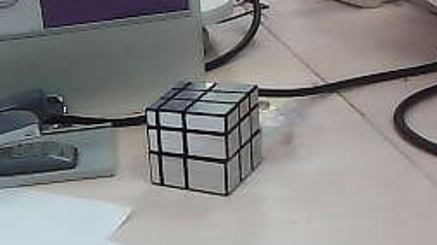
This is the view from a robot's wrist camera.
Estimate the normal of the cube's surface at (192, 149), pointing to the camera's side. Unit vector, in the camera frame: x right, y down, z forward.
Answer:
[-0.47, 0.29, -0.83]
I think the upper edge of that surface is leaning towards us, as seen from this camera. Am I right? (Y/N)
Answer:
Y
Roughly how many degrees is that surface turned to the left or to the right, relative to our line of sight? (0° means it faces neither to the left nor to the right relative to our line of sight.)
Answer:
to the left by 32 deg
